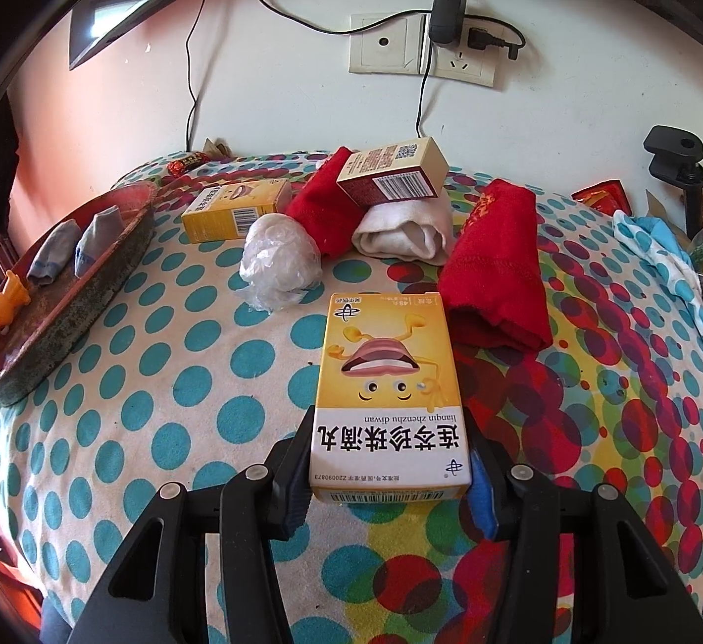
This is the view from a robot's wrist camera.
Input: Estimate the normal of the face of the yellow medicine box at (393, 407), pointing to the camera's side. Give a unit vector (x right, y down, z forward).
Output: (-0.09, -0.67, -0.74)
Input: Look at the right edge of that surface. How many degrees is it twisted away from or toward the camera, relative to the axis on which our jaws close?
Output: 0 degrees
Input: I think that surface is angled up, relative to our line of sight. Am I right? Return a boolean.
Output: true
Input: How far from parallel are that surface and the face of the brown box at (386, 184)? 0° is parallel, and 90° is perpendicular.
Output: 64 degrees
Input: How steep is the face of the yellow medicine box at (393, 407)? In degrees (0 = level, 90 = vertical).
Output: 2 degrees
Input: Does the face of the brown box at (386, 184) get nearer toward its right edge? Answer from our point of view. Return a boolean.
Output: true
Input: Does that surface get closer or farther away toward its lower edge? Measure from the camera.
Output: farther away
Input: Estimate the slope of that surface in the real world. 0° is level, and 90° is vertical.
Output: 64 degrees
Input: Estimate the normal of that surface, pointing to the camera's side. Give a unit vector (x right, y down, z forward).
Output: (-0.31, 0.93, -0.22)
